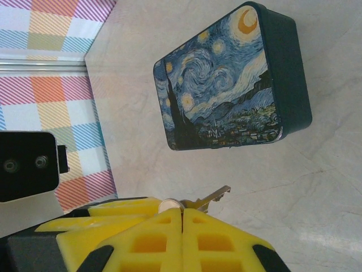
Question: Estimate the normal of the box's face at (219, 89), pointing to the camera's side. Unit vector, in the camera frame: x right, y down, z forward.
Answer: x=-0.76, y=0.18, z=-0.63

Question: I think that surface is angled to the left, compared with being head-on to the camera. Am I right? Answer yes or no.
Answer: Yes.

